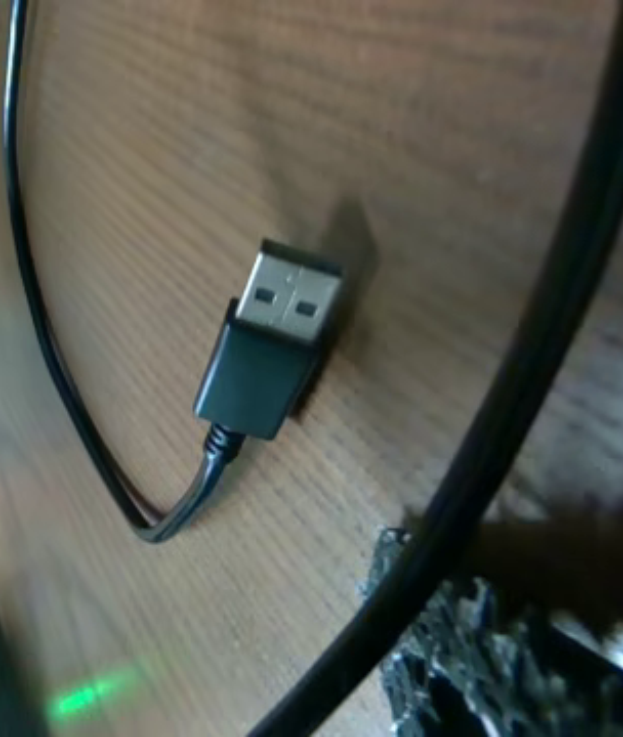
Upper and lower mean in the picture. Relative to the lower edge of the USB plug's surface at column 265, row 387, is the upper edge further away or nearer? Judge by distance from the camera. Nearer
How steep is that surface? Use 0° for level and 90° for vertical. 51 degrees
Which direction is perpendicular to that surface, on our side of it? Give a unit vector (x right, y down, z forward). [0.02, 0.53, -0.85]
